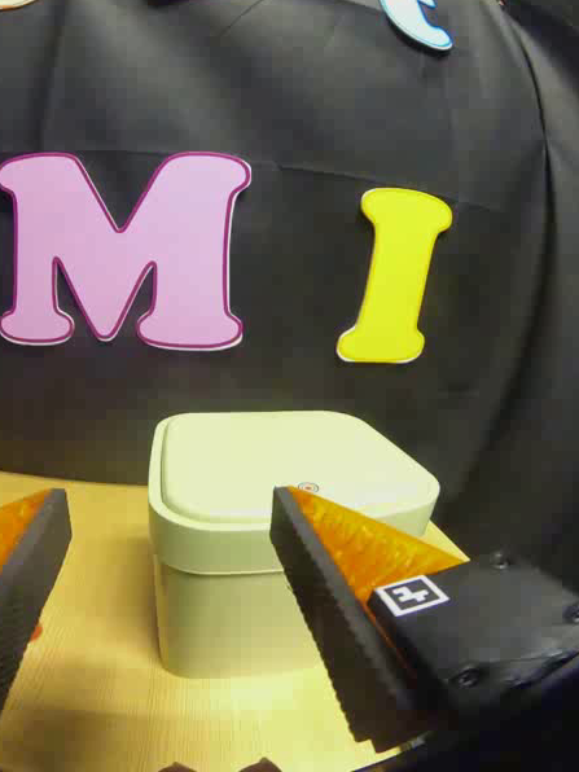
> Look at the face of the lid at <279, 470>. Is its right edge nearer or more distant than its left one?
More distant
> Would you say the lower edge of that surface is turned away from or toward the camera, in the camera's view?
Toward the camera
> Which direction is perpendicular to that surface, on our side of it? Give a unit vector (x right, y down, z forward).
(0.08, -0.95, -0.30)
